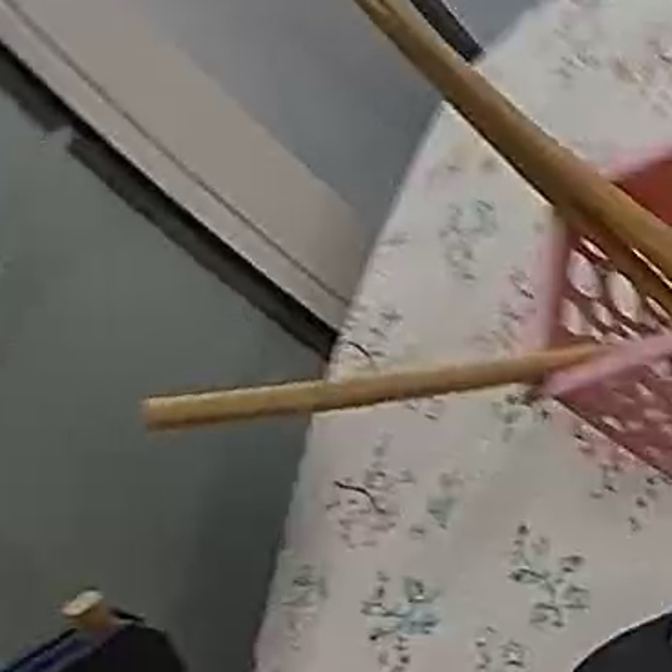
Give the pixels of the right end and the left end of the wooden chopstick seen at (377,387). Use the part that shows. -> (615,354) and (140,415)
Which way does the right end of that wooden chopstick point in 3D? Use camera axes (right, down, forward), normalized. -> x=0.93, y=-0.10, z=0.35
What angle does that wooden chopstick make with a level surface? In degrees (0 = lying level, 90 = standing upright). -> 53 degrees
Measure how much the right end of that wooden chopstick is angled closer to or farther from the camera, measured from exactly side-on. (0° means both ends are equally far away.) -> farther by 23 degrees
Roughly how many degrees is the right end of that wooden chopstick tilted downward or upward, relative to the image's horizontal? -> up by 7 degrees
